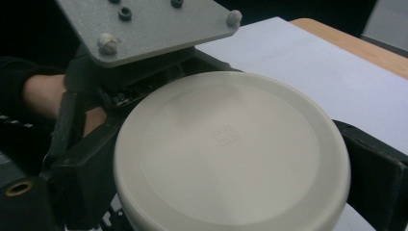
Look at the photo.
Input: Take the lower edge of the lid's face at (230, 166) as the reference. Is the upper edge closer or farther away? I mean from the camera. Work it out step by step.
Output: Normal (right, down, forward): [-0.02, -0.66, -0.75]
Result: farther away
